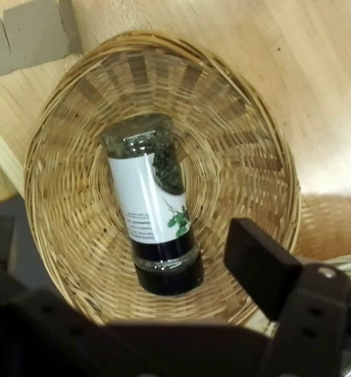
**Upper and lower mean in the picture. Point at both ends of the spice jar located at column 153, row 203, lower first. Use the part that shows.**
column 176, row 294 and column 132, row 117

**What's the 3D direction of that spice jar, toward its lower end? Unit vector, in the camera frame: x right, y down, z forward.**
(0.20, 0.91, 0.37)

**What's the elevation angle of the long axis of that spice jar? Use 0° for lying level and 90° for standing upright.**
0°

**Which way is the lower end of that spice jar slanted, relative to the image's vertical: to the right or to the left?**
right

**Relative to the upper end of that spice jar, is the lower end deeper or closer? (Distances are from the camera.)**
deeper

